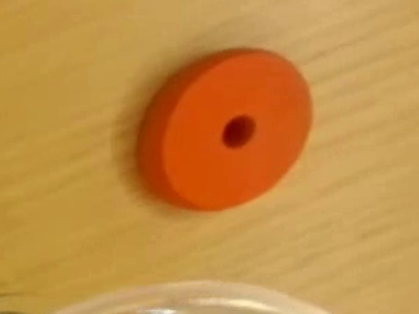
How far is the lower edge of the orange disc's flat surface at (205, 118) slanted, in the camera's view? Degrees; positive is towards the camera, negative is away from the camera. -7
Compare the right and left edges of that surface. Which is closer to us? left
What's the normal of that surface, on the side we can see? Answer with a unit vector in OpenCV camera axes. x=0.51, y=0.14, z=-0.85
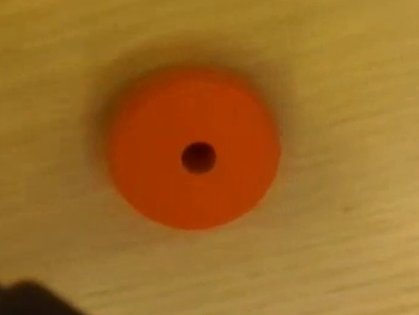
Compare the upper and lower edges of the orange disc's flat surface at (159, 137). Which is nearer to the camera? upper
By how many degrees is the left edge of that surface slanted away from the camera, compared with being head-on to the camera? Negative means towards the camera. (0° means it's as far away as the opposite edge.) -5
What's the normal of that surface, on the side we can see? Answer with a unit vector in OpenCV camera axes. x=0.14, y=0.40, z=-0.91
